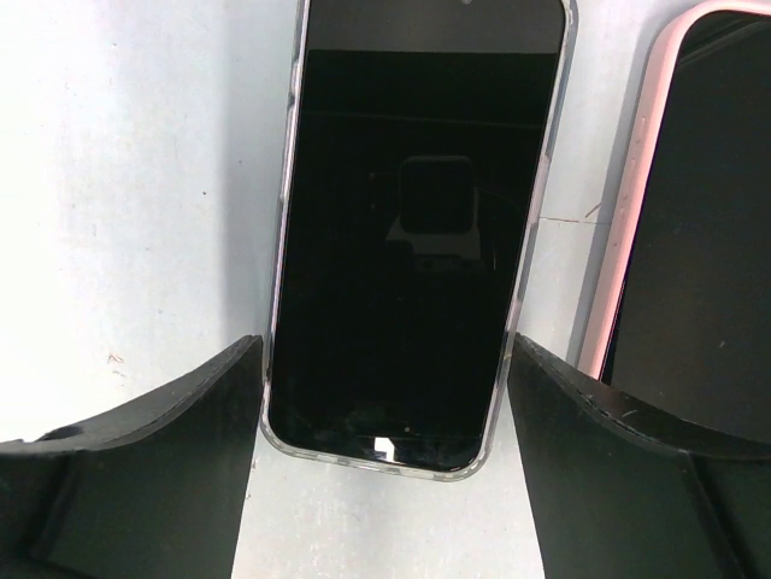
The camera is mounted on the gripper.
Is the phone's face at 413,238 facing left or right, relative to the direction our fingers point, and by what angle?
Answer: 1° left.
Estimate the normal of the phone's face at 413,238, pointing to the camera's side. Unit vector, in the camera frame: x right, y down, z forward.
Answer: [-0.04, 0.20, -0.98]
